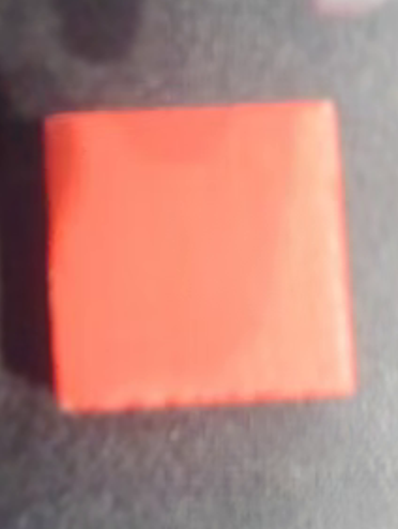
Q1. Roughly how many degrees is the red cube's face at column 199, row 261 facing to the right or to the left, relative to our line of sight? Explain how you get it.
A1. Normal (right, down, forward): (-0.01, -0.09, -1.00)
Result: to the left by 1 degree

